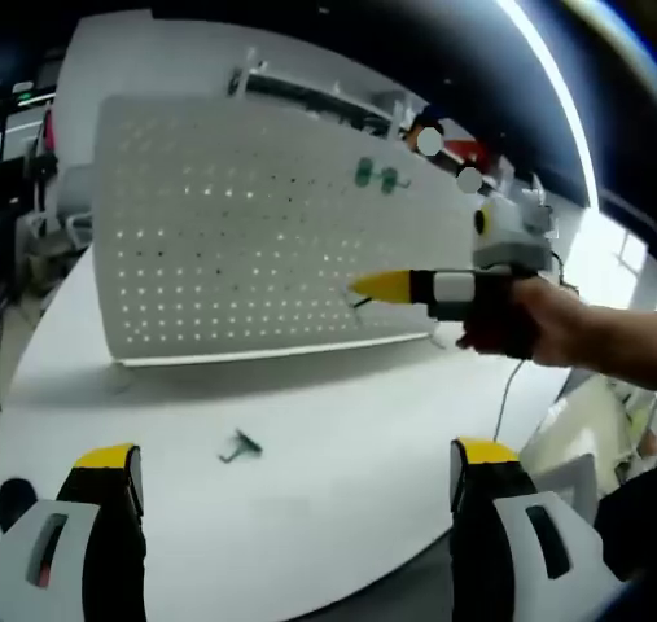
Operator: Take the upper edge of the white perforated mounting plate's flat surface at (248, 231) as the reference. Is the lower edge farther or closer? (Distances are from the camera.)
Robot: farther
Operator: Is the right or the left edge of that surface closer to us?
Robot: the left edge
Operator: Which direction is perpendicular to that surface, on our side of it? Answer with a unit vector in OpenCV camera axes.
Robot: (0.47, 0.54, -0.70)
